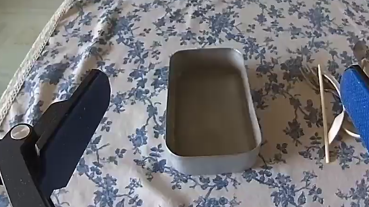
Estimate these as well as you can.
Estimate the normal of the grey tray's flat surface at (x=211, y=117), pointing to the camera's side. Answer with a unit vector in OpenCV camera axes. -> [-0.08, -0.63, -0.77]
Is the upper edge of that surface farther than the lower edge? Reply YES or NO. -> YES
